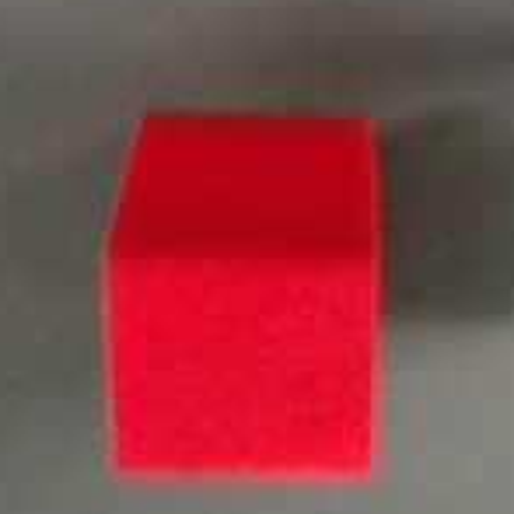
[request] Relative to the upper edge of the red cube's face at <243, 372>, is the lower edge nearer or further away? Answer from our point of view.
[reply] Further away.
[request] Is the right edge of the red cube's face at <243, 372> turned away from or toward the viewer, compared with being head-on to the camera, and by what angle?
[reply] 3 degrees toward.
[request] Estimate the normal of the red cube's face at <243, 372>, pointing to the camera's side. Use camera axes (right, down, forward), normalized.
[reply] [-0.03, 0.59, -0.81]
